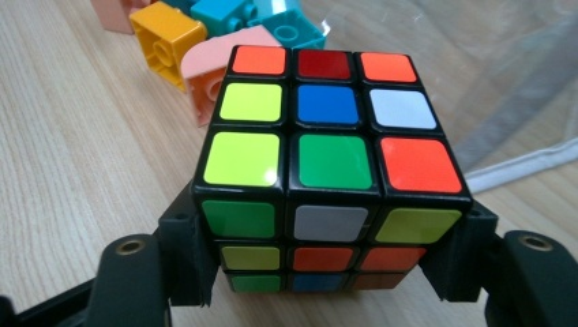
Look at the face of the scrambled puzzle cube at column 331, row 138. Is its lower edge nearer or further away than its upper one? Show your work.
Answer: Normal (right, down, forward): [0.03, -0.61, -0.79]
Result: nearer
